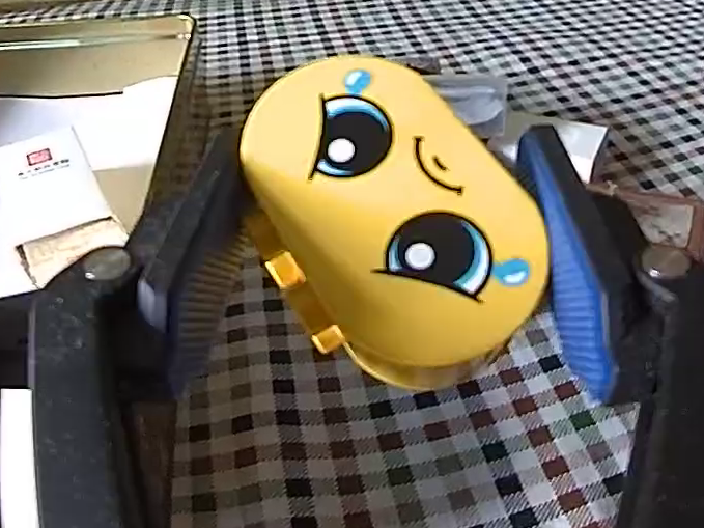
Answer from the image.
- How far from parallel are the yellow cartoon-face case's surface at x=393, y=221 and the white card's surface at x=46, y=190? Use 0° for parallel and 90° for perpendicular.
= 29°
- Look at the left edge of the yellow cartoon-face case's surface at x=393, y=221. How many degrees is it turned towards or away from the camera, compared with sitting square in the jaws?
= 4° away
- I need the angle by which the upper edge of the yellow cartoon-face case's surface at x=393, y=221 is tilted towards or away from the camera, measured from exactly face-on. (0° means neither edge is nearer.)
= 21° away
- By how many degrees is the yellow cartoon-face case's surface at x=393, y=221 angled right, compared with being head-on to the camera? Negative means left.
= -3
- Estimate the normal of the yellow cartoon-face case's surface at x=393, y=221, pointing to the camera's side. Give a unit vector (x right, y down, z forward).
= (-0.10, -0.29, -0.95)
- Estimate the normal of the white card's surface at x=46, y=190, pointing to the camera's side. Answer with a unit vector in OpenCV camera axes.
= (-0.07, -0.72, -0.69)
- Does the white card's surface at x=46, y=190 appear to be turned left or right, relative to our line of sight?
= left
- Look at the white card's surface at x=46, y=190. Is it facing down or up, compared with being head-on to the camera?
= up
